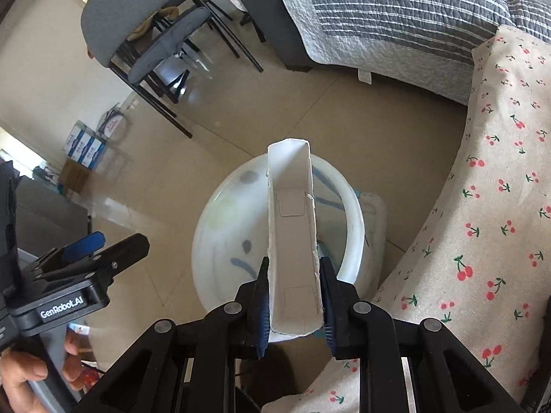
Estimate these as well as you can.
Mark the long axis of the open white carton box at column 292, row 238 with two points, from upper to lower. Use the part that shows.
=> column 287, row 138 and column 298, row 336
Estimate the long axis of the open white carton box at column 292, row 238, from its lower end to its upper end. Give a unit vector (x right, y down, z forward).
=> [-0.02, -0.92, 0.39]
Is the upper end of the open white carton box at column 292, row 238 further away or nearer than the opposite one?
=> Further away
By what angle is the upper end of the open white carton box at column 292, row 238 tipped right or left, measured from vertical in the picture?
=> Left by 3 deg
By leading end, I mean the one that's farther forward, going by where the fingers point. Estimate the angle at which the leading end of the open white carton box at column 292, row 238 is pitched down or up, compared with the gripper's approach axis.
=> Up by 52 deg
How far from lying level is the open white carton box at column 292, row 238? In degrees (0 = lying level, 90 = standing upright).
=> 3 deg
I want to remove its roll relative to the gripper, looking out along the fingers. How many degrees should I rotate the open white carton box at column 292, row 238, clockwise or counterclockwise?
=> Turn it clockwise by 4 deg
